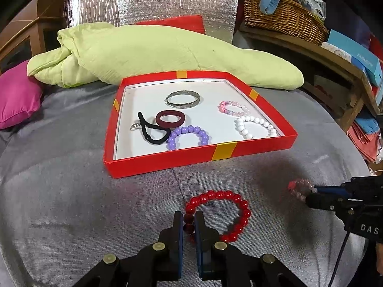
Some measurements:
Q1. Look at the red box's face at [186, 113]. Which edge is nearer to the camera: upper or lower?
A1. Lower

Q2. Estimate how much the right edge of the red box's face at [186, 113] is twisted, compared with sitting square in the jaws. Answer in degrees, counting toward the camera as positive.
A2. 0

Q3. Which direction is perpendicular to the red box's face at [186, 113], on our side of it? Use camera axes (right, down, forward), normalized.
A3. (0.03, -0.73, -0.69)

